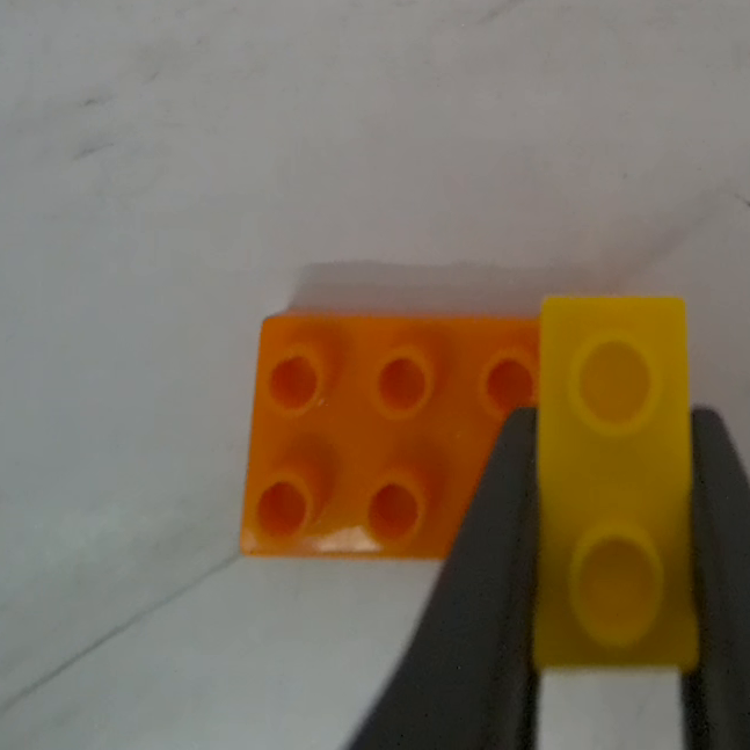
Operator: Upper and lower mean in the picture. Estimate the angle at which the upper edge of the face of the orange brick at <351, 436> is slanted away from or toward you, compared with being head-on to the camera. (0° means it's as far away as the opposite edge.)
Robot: 11 degrees toward.
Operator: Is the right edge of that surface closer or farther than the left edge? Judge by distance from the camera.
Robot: Closer.
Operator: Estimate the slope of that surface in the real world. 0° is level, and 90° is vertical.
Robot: 2 degrees.
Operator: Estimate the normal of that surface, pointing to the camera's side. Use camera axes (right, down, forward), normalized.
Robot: (-0.27, 0.13, -0.95)
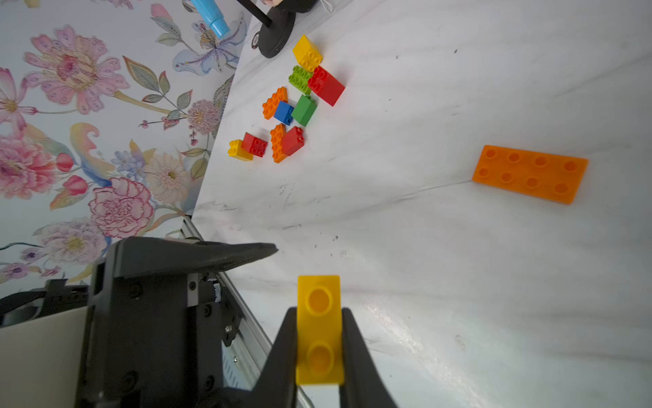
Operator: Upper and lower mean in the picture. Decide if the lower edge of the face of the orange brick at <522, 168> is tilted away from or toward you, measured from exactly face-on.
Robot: Toward.
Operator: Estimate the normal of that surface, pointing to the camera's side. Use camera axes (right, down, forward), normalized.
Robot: (-0.66, -0.12, -0.74)
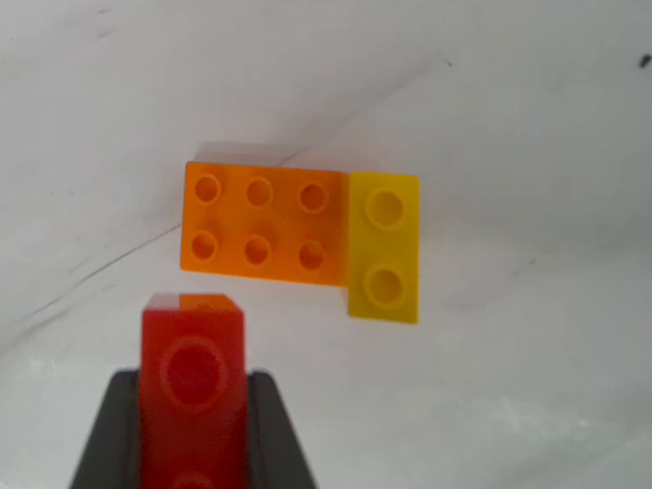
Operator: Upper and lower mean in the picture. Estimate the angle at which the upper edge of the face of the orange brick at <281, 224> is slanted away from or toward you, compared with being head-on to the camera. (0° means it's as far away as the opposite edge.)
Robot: 2 degrees toward.
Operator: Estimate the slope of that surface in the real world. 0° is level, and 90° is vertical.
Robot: 2 degrees.
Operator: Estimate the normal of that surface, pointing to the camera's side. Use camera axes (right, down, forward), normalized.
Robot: (0.05, 0.06, -1.00)
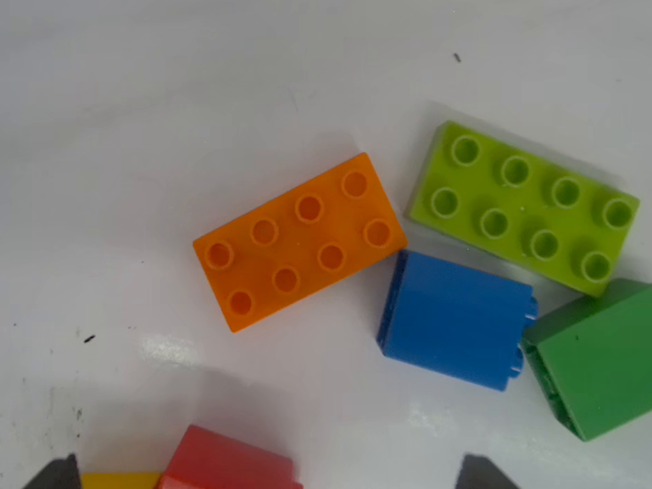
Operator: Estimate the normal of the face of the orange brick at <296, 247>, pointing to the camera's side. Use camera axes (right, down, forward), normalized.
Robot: (0.06, 0.11, -0.99)
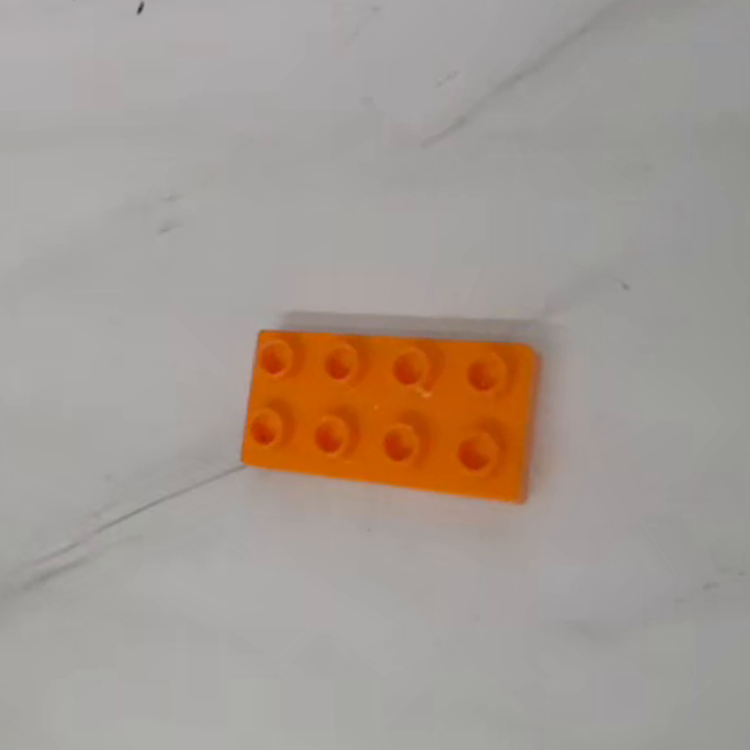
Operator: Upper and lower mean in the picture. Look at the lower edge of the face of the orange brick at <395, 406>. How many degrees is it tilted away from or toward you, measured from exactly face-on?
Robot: 11 degrees toward.
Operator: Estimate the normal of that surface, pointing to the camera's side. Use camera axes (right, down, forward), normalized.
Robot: (-0.28, -0.20, -0.94)
